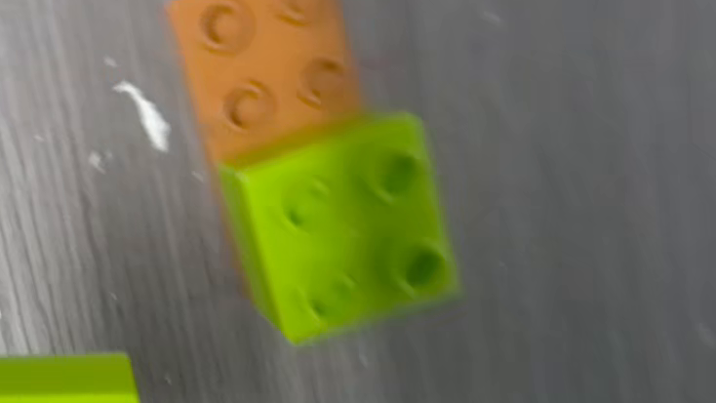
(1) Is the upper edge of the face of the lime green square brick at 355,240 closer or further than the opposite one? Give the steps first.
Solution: Normal (right, down, forward): (0.36, 0.11, -0.93)
Result: closer
